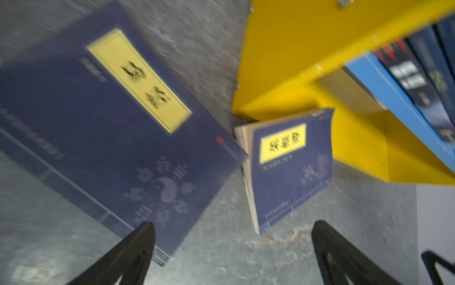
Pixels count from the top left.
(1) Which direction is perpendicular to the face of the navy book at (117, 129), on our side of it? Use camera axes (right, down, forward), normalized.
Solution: [0.44, -0.08, -0.90]
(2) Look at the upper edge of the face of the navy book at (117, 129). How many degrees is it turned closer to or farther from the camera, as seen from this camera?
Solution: farther from the camera by 9°
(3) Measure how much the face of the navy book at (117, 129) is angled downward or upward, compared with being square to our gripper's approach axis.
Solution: upward by 33°
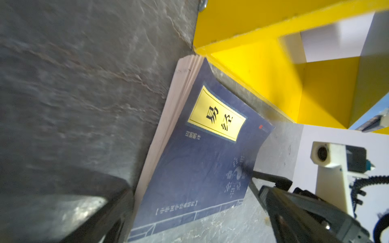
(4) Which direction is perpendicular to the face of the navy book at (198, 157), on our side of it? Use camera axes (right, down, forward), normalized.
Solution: [0.66, 0.24, -0.71]
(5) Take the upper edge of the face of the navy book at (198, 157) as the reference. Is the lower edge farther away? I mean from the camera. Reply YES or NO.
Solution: YES
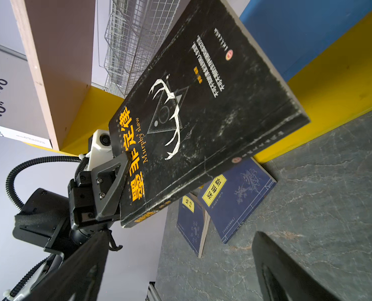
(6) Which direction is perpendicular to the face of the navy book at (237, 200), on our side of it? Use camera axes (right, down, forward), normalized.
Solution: [-0.83, -0.13, -0.54]
